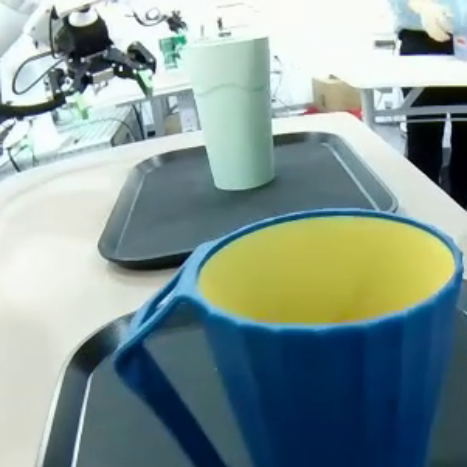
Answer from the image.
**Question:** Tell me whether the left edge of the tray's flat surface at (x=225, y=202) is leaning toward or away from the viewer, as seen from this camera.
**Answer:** away

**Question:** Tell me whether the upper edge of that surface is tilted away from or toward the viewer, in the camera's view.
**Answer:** away

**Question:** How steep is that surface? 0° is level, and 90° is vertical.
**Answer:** 1 degree

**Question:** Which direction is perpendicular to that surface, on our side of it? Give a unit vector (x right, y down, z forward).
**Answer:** [-0.16, -0.91, -0.39]

